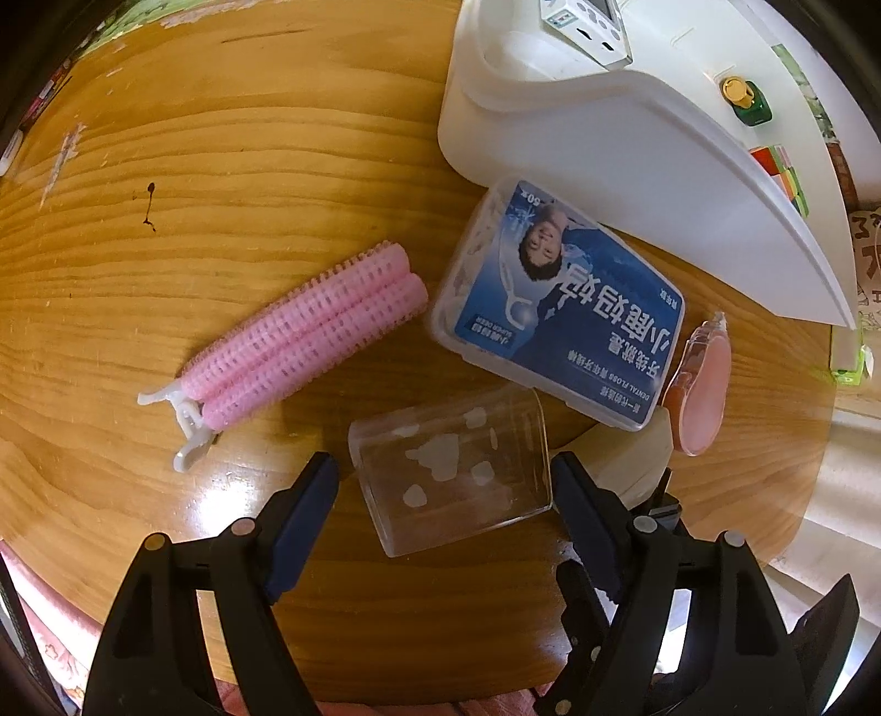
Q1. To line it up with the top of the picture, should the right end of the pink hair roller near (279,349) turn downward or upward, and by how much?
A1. Turn it downward by 33 degrees.

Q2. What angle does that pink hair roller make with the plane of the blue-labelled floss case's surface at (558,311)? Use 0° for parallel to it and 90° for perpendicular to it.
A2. 2 degrees.

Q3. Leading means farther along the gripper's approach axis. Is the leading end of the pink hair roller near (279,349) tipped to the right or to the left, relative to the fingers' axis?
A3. To the right.

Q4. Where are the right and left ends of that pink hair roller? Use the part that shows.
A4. (416,270) and (154,440)

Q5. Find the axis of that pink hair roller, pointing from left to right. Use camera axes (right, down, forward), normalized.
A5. x=0.85, y=-0.50, z=0.16

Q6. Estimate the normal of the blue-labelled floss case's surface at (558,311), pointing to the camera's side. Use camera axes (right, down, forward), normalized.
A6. x=0.19, y=0.09, z=-0.98

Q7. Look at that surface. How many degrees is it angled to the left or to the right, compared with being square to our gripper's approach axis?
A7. To the right by 10 degrees.

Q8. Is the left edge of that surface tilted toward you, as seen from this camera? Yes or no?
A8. Yes.

